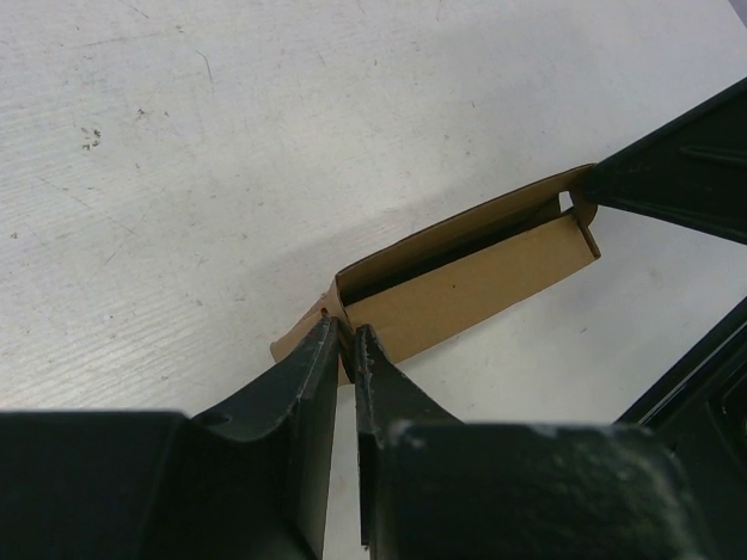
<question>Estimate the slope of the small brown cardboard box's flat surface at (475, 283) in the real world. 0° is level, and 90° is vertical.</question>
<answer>16 deg.</answer>
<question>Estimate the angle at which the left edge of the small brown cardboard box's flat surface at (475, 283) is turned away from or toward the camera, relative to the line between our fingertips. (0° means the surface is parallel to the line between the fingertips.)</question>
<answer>26 deg toward.</answer>
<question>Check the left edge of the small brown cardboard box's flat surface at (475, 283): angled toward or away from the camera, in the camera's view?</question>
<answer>Toward.</answer>
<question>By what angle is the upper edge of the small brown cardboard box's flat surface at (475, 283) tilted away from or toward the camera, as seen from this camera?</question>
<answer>0 deg.</answer>
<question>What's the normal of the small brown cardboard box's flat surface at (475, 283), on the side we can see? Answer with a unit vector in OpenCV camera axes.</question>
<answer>(0.45, 0.00, -0.89)</answer>
